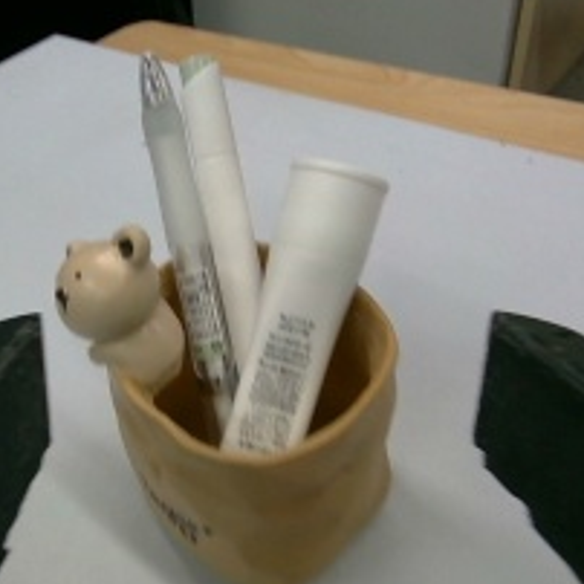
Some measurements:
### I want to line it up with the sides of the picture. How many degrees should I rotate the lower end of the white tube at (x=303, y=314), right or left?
turn it right by 16 degrees

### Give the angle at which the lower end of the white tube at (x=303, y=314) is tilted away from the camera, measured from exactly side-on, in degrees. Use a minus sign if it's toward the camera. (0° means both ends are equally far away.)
2

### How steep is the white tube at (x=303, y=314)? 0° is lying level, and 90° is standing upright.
43 degrees

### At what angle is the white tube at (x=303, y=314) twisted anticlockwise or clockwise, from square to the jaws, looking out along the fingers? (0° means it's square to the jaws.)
clockwise by 15 degrees

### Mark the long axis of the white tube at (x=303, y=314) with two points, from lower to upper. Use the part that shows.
(x=261, y=460) and (x=344, y=166)

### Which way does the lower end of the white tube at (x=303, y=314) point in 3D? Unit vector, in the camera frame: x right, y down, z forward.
[-0.27, 0.96, 0.01]

